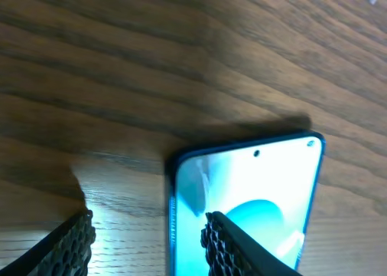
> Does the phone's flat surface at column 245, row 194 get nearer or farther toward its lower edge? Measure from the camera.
Farther.
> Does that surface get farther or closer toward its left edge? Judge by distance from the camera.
Closer.
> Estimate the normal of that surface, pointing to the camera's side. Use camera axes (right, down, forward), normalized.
x=0.44, y=0.28, z=-0.86
